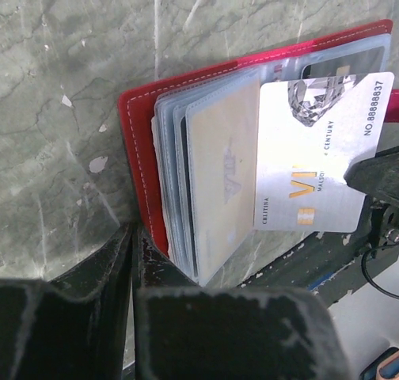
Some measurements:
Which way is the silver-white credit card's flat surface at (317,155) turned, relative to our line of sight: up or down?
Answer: down
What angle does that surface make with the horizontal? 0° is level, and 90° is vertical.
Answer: 37 degrees
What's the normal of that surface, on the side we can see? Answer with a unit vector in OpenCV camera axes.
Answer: (-0.05, 0.48, -0.87)
